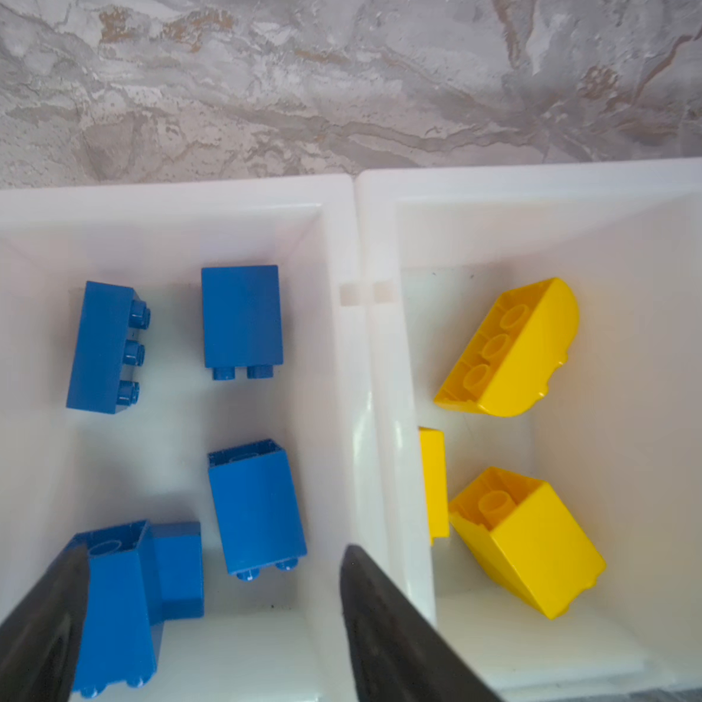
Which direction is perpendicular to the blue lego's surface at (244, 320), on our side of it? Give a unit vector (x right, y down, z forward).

(0.33, -0.07, -0.94)

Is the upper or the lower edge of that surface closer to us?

The lower edge

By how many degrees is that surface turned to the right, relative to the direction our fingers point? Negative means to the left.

0

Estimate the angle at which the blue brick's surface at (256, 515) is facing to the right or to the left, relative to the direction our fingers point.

To the right by 2 degrees

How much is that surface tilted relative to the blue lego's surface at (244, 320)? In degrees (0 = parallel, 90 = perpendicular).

2 degrees

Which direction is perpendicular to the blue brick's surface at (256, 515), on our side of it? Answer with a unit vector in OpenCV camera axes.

(0.35, -0.11, -0.93)

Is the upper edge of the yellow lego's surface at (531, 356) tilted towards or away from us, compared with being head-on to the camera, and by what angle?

Away from us by 5 degrees

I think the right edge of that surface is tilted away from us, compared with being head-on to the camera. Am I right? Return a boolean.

True

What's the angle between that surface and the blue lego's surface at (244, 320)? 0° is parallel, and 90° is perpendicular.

3 degrees

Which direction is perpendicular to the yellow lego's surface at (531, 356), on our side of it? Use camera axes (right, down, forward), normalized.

(0.38, -0.07, -0.92)

